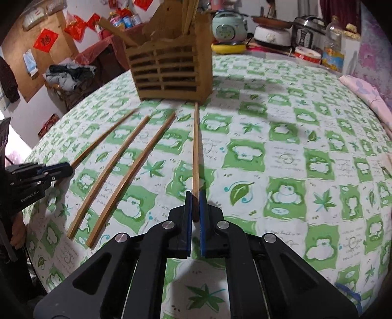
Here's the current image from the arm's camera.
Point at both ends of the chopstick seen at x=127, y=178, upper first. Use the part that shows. x=175, y=113 and x=88, y=246
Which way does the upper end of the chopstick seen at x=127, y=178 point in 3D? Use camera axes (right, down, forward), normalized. [0.36, -0.74, 0.57]
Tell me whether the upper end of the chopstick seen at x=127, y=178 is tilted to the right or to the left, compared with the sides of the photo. Right
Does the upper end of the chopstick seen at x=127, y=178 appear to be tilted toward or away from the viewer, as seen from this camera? Away
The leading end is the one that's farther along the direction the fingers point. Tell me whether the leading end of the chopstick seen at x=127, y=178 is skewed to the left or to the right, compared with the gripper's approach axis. Right
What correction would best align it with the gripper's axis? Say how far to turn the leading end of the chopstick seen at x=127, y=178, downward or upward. Turn it 37 degrees down
